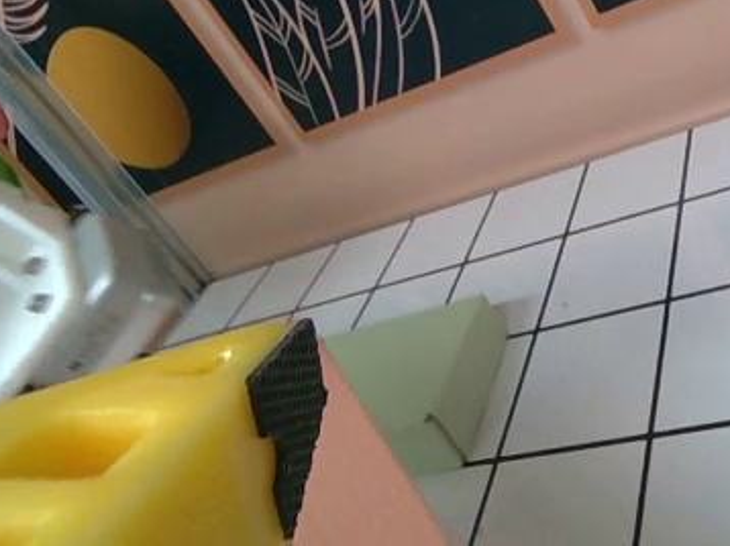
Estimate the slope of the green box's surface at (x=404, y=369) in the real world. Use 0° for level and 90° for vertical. 0 degrees.
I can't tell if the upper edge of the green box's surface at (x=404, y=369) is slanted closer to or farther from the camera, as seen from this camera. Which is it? Farther.
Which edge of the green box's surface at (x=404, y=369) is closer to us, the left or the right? Right.
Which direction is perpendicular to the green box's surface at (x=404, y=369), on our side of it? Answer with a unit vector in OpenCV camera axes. [-0.56, -0.71, -0.42]
